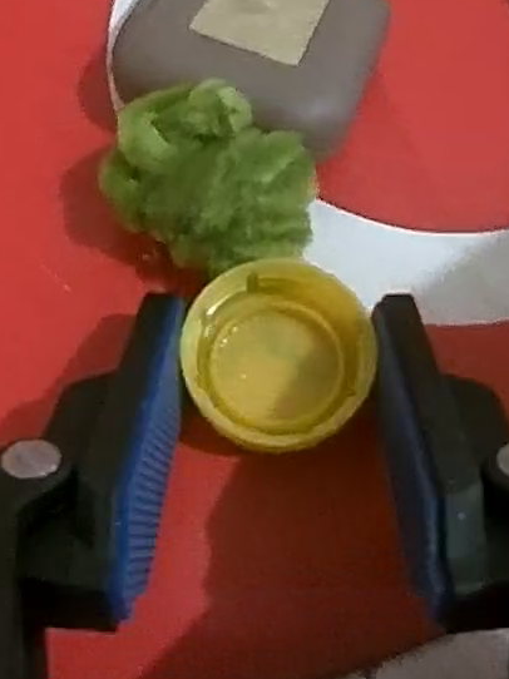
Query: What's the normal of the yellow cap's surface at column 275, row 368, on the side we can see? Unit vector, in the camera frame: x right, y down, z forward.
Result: x=0.04, y=-0.17, z=-0.99
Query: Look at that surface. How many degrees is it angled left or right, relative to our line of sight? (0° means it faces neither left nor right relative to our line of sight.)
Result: right by 4 degrees
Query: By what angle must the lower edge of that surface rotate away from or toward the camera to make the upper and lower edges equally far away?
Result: turn it away from the camera by 7 degrees
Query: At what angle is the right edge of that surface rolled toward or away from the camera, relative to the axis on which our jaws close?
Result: away by 3 degrees
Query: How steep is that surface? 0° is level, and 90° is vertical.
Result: 8 degrees
